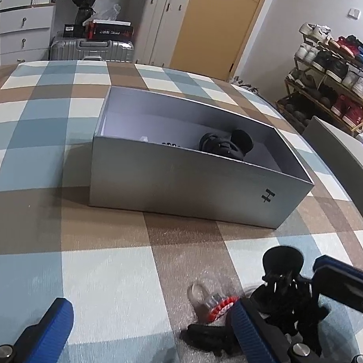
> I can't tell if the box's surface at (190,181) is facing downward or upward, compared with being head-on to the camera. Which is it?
Down.
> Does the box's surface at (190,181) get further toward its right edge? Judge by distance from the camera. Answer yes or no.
Yes.
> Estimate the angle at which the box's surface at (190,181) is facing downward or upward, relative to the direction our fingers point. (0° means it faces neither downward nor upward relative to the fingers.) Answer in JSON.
{"direction": "down", "degrees": 40}
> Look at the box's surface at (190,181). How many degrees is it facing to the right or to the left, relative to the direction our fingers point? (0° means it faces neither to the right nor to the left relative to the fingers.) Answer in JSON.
{"direction": "right", "degrees": 4}
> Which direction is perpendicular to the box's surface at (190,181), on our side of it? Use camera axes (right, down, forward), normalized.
x=0.13, y=0.66, z=-0.74
